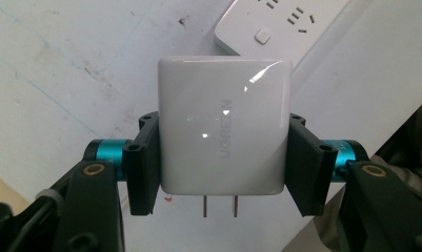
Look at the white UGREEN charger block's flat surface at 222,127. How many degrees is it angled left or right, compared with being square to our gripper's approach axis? 1 degree left
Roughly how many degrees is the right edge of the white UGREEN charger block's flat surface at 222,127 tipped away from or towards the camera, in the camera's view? 5 degrees away from the camera
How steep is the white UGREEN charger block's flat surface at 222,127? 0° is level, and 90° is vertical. 6 degrees
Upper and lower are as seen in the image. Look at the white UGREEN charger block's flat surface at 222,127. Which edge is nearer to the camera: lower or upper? the upper edge
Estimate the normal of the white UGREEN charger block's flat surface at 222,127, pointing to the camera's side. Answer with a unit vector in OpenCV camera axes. (0.04, 0.15, -0.99)
